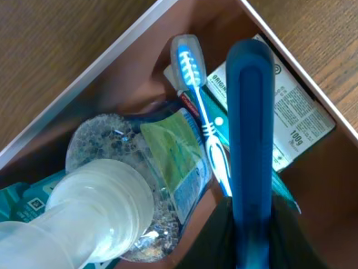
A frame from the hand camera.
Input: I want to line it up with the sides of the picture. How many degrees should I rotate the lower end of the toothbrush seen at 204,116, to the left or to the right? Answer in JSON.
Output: {"turn": "left", "degrees": 17}
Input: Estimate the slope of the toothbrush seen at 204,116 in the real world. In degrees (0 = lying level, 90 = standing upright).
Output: 13°.
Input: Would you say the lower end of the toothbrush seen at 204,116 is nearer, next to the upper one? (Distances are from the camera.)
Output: No.
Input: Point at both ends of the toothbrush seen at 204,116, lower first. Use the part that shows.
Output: 229,196 and 178,36
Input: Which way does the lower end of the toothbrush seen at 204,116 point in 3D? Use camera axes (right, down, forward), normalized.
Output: (0.31, 0.88, 0.35)
